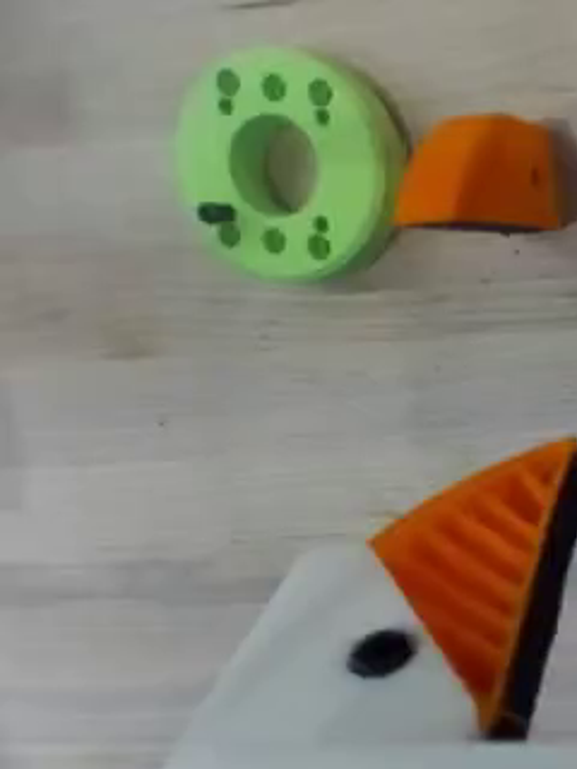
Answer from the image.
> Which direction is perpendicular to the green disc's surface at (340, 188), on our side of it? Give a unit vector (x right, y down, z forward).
[-0.60, 0.15, -0.79]
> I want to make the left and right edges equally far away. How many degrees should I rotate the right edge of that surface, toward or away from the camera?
Turn it away from the camera by 34 degrees.
